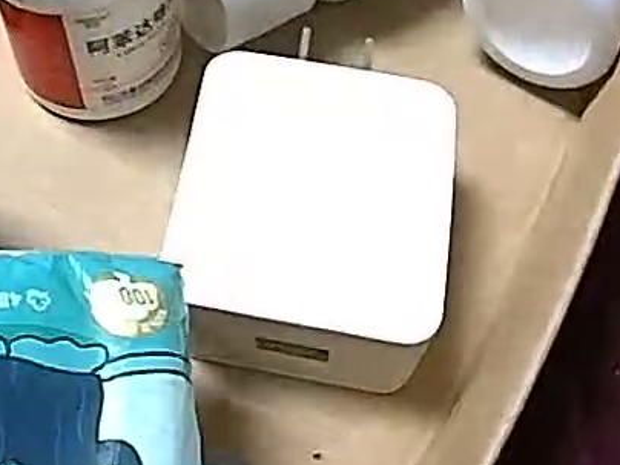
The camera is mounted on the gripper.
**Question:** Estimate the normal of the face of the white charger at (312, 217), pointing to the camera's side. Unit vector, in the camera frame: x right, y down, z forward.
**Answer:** x=0.09, y=-0.43, z=-0.90

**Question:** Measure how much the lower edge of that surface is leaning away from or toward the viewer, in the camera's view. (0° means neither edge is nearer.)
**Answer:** 27° toward the viewer

